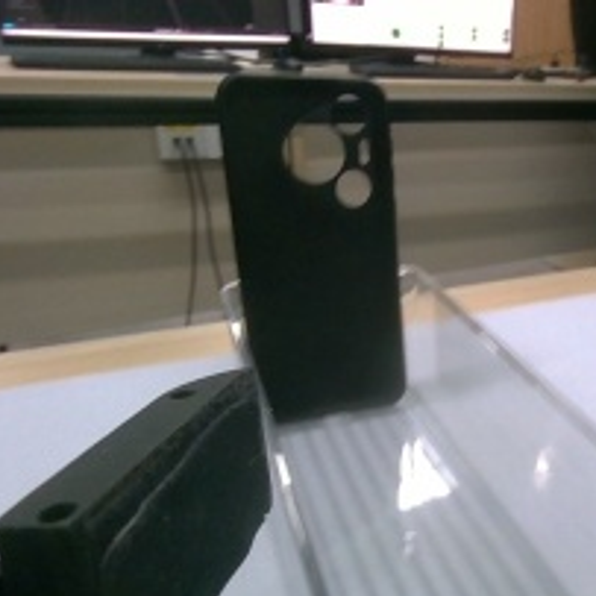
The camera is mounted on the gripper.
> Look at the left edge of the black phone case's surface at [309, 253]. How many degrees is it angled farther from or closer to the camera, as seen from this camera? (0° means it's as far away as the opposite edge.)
closer by 8°
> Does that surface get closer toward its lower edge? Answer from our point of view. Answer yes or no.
no
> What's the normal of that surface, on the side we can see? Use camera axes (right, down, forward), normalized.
(0.13, 0.23, -0.96)
